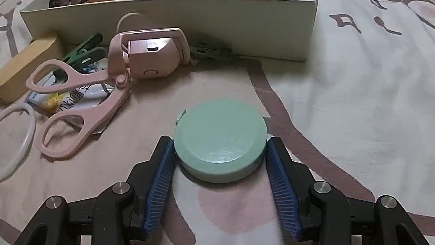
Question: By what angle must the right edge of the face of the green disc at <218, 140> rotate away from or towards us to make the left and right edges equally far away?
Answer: Turn it away from us by 6°.

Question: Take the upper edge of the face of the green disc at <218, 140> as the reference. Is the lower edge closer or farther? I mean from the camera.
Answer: Closer.

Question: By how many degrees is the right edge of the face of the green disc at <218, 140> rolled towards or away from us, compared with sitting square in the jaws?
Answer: Towards by 5°.

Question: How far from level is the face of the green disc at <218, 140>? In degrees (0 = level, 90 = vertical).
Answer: 2°.

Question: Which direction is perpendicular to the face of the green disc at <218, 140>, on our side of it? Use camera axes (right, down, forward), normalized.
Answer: [-0.09, -0.58, -0.81]

